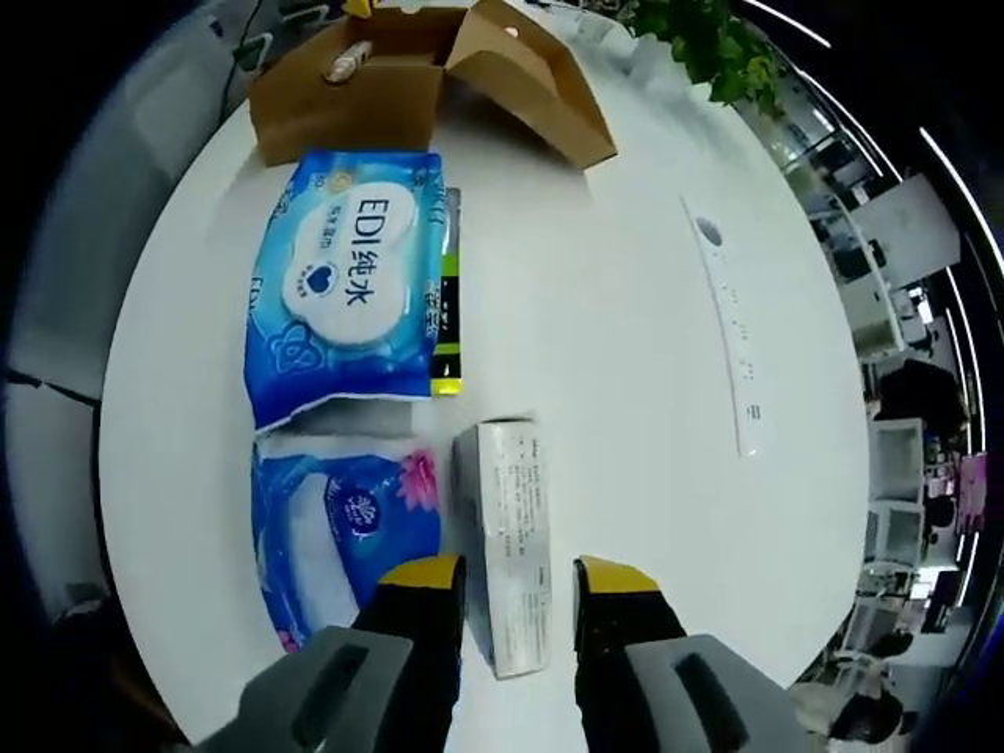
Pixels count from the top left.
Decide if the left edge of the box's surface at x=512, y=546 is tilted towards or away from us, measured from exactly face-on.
towards us
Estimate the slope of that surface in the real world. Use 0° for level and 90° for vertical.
5 degrees
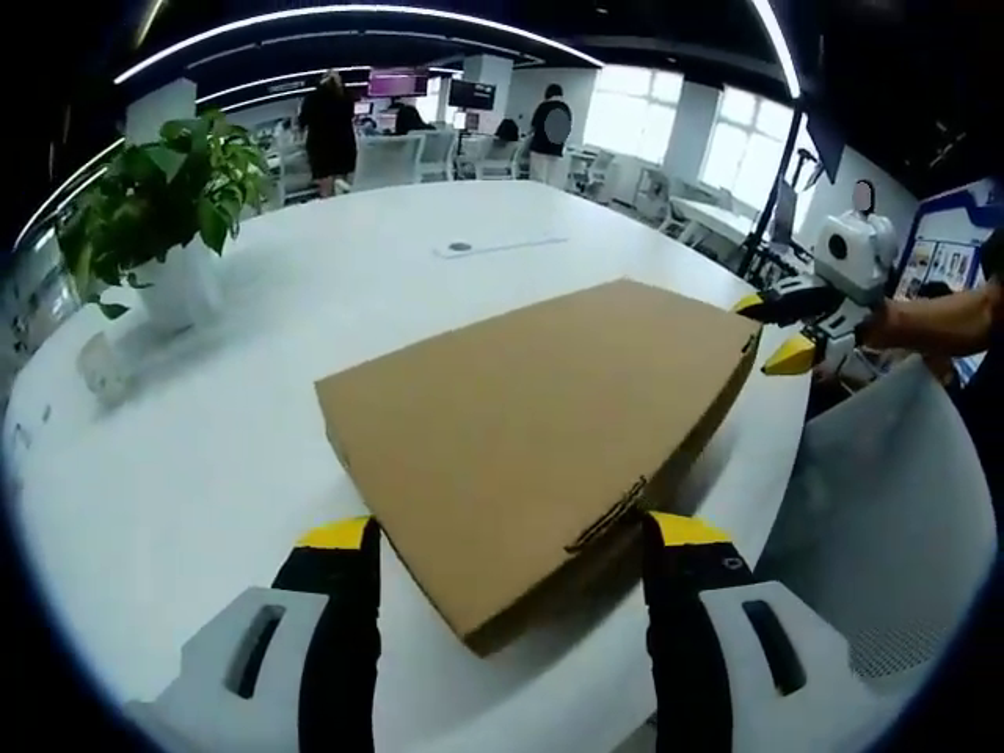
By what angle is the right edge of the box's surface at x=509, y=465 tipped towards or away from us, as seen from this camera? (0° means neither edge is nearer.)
towards us by 3 degrees
